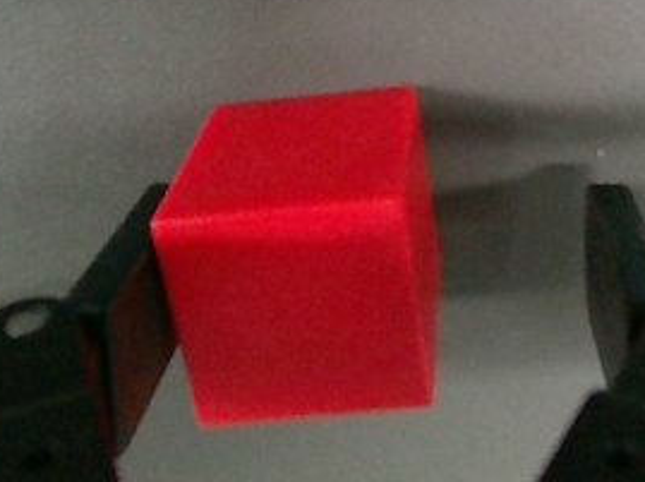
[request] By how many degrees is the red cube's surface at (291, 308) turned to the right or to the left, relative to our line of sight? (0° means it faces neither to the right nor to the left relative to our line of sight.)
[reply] Left by 10 deg.
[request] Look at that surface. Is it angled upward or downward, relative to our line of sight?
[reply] Down.
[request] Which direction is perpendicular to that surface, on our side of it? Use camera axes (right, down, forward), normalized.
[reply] (-0.12, 0.52, -0.85)
